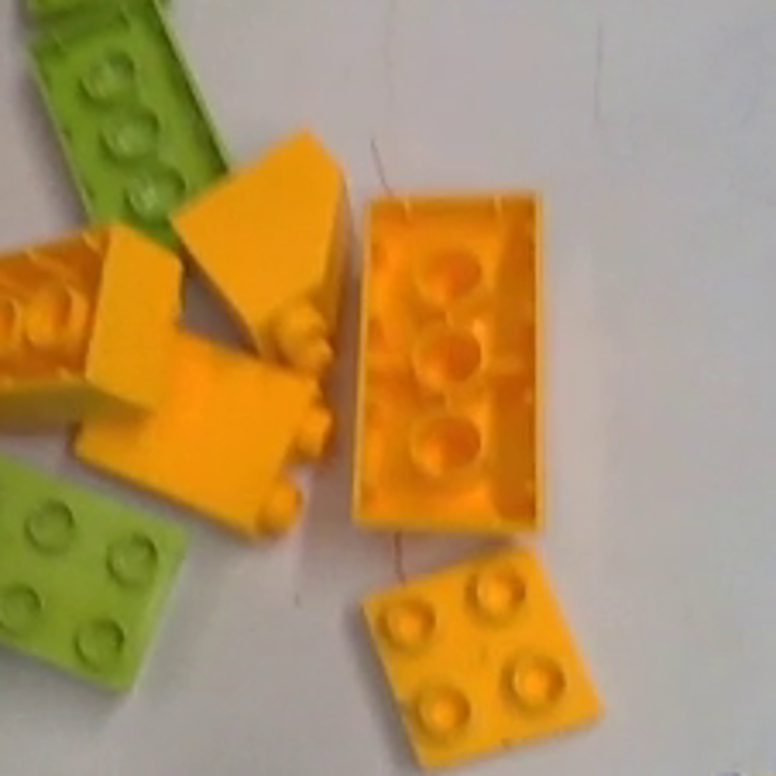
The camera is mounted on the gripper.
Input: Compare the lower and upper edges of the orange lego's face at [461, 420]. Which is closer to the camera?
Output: Lower.
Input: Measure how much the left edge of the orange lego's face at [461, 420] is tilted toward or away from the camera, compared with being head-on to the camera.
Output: 7 deg away.
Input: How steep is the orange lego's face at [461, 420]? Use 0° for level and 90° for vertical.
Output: 6 deg.
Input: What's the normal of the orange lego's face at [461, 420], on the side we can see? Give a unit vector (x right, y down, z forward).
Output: [-0.17, -0.31, -0.93]
